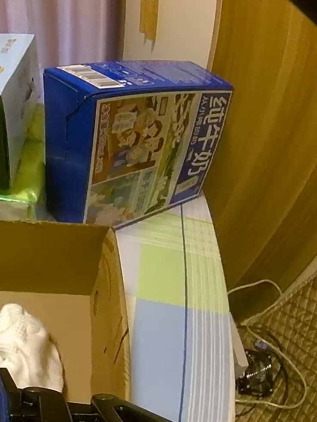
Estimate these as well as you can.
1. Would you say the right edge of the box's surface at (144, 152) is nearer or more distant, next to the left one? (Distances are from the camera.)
More distant
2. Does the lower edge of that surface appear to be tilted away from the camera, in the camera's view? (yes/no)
Yes
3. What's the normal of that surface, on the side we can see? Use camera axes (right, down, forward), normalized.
(0.65, 0.63, -0.43)
